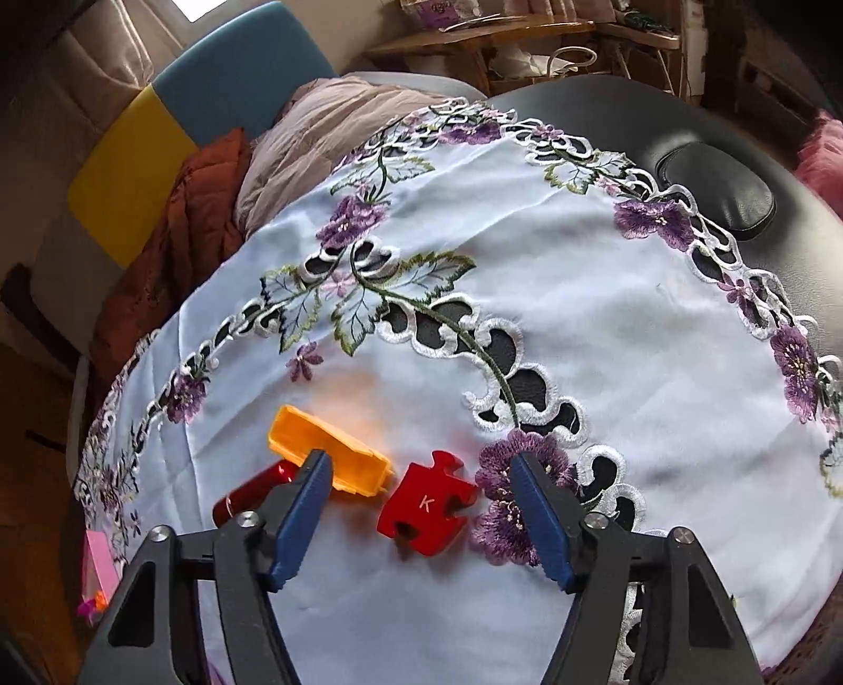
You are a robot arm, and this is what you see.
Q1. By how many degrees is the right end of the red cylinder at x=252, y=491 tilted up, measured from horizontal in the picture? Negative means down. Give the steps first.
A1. Ends: right x=294, y=461; left x=212, y=520
Result: 36

